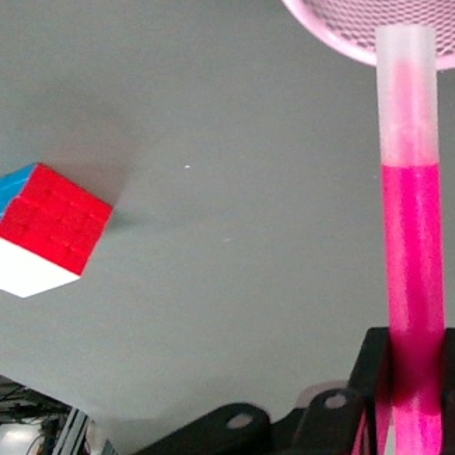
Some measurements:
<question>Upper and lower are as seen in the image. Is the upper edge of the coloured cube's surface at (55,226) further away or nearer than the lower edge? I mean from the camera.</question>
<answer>further away</answer>
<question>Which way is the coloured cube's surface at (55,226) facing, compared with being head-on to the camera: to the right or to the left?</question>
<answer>right</answer>
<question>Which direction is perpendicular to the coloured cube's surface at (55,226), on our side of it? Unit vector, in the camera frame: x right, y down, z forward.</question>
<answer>(0.67, -0.27, -0.69)</answer>
